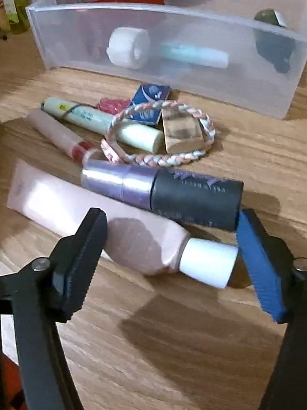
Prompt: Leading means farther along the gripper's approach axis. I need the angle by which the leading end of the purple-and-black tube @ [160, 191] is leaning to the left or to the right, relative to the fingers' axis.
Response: To the left by 70°

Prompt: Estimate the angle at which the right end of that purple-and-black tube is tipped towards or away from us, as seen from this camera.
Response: Towards us by 19°

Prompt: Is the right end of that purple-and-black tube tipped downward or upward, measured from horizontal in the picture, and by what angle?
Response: Downward by 14°

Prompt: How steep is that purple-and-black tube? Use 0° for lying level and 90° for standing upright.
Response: 4°

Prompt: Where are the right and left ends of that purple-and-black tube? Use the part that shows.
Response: [240, 210] and [81, 169]

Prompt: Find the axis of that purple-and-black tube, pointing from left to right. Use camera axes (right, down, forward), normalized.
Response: x=0.92, y=0.25, z=-0.31

